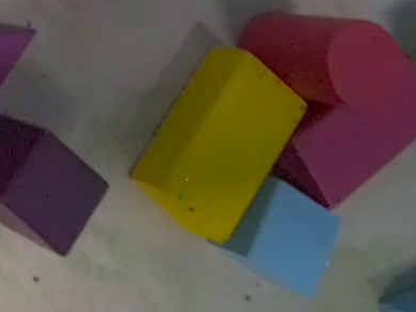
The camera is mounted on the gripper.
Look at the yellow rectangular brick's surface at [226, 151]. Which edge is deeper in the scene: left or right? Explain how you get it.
Normal (right, down, forward): (0.71, 0.16, -0.68)
Result: The right edge.
